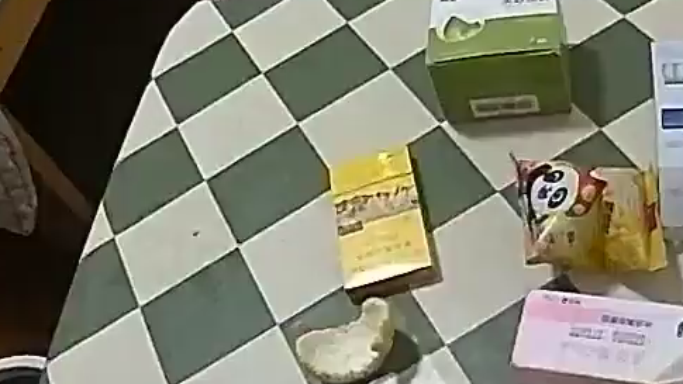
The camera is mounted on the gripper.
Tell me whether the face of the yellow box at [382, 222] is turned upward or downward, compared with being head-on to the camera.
upward

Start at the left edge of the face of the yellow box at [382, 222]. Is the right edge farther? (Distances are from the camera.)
no

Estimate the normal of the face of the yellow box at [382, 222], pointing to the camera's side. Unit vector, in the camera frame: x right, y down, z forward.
x=-0.33, y=-0.60, z=-0.73

